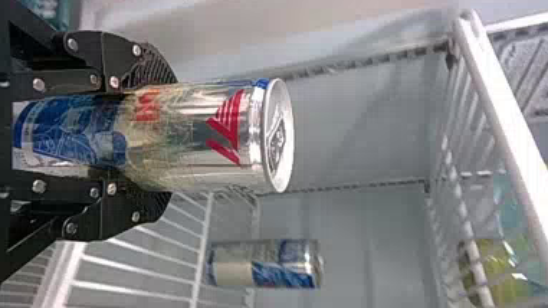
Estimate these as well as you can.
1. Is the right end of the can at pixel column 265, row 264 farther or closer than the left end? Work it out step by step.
Ends: right column 323, row 265; left column 206, row 264
Axis, left to right (right, down, forward): (0.94, -0.10, -0.31)
Result: Closer
